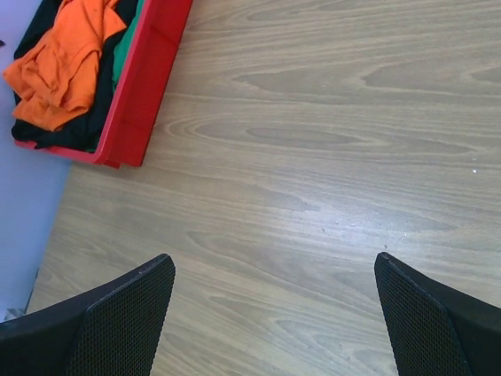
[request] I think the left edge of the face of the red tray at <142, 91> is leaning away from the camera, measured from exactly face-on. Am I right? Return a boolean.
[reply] false
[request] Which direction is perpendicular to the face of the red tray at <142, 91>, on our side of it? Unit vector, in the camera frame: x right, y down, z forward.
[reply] (0.83, 0.20, -0.52)
